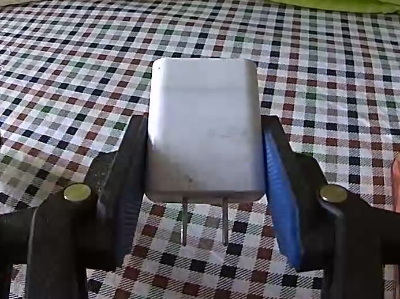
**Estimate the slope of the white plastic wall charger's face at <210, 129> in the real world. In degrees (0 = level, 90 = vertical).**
21 degrees

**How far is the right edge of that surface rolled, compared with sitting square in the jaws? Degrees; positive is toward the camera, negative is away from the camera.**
1

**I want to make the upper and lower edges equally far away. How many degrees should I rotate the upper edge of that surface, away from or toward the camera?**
turn it 19 degrees toward the camera

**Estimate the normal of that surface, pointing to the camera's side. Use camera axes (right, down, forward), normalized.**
[-0.02, -0.26, -0.96]

